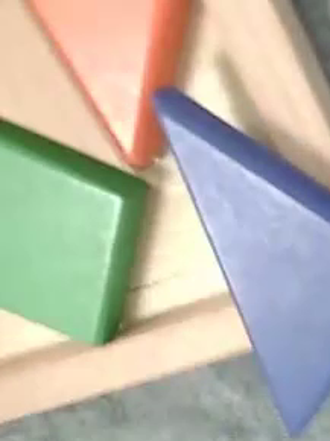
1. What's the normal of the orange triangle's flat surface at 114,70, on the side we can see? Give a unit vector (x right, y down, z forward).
x=-0.42, y=0.35, z=-0.83
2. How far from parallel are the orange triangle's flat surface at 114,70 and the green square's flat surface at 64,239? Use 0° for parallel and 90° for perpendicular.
2 degrees.
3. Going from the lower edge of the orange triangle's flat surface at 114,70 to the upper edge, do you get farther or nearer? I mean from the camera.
Nearer.
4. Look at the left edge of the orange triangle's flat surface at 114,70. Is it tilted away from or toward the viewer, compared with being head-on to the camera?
Away from the viewer.
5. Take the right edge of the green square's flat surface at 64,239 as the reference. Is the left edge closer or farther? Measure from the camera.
Farther.
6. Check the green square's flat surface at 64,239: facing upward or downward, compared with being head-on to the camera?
Downward.
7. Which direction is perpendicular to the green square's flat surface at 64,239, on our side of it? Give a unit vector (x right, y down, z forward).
x=-0.45, y=0.34, z=-0.83
